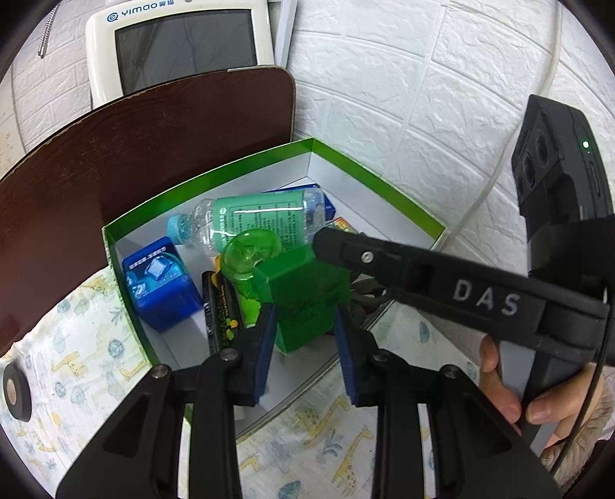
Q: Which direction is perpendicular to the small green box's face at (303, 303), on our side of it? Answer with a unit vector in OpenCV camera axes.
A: [0.50, 0.25, -0.83]
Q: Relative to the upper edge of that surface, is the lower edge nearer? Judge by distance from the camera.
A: no
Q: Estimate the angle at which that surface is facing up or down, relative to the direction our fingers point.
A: 1° down
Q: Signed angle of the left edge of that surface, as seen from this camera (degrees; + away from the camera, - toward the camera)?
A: -32
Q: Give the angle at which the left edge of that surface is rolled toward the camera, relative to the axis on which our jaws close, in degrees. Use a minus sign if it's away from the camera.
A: 29
